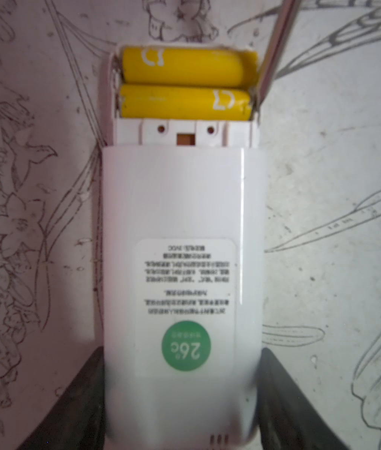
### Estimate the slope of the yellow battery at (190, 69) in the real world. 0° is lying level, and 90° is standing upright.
2°

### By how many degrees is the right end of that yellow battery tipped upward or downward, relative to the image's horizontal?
3° down

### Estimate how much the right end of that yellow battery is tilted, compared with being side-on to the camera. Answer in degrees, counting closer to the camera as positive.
-3

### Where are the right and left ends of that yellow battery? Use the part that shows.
(258, 73) and (122, 65)

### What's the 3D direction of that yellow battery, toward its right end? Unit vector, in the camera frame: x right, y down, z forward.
x=1.00, y=0.03, z=0.08

